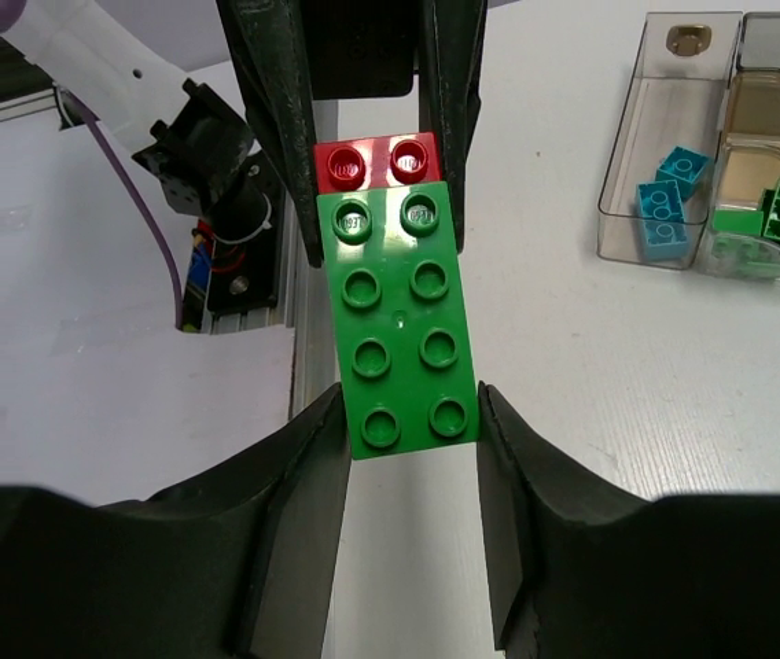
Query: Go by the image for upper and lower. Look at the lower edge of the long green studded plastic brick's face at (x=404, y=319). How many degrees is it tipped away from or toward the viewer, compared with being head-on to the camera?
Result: Toward the viewer by 8°
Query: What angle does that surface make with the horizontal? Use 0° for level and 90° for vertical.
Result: 28°
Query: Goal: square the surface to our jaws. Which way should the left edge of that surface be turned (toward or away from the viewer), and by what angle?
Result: Turn it away from the viewer by 5°
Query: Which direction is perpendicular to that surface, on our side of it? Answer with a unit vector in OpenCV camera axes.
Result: (-0.01, -0.11, -0.99)
